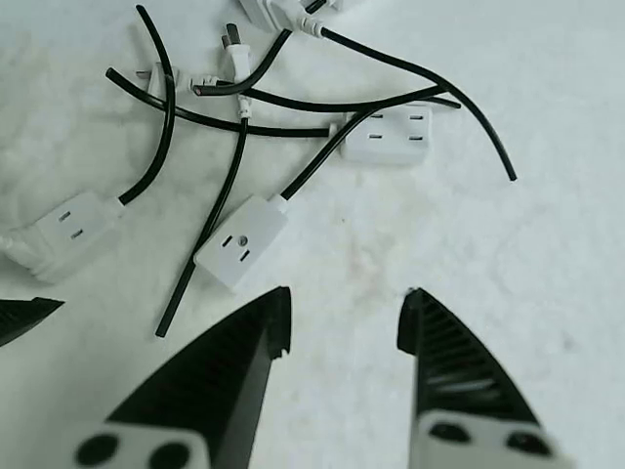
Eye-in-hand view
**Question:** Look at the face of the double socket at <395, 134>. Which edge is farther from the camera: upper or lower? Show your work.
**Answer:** Normal (right, down, forward): [-0.05, -0.13, -0.99]
Result: upper

